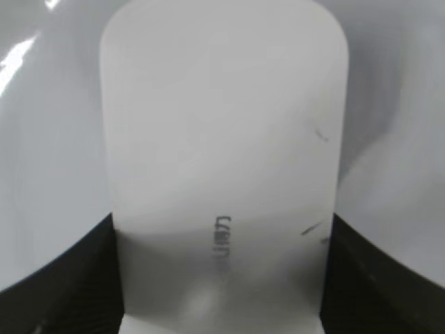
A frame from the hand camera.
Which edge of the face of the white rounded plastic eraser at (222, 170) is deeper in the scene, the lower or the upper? lower
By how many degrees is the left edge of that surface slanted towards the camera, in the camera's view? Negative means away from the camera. -2
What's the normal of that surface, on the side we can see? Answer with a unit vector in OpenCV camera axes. [-0.04, 0.26, -0.96]
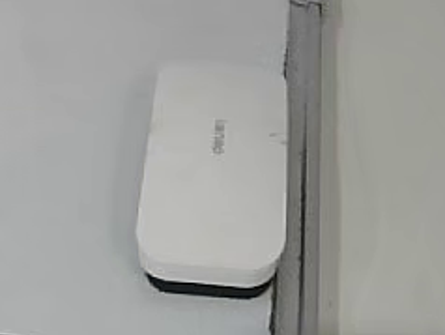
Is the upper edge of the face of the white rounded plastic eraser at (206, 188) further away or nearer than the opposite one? further away
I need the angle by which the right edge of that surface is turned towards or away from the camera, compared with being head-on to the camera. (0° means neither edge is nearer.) 3 degrees away
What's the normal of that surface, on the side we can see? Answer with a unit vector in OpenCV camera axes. [0.05, -0.73, -0.68]
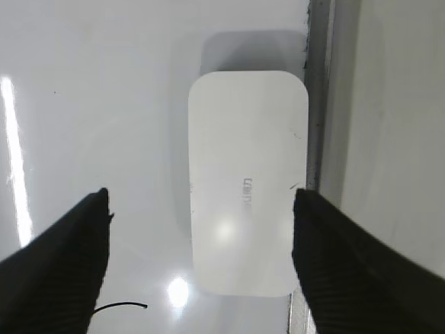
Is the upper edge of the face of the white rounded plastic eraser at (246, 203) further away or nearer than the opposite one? nearer
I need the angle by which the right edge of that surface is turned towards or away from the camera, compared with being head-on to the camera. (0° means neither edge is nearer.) 3 degrees towards
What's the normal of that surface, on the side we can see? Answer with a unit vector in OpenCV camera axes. [-0.10, 0.35, -0.93]
